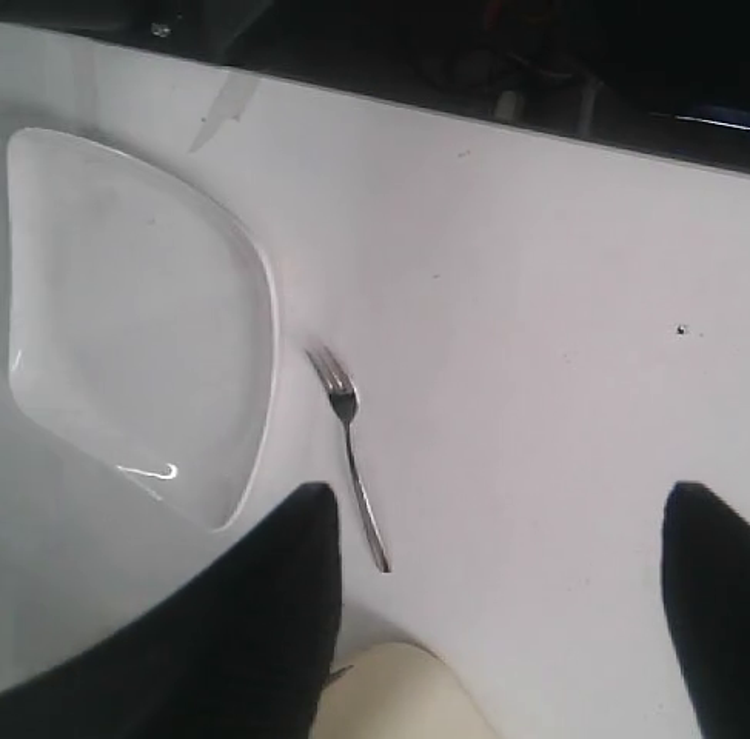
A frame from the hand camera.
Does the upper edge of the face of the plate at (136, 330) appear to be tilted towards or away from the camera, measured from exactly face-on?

Towards the camera.

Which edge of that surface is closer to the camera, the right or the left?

The right edge.

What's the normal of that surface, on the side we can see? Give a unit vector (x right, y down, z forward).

(-0.61, 0.30, -0.73)

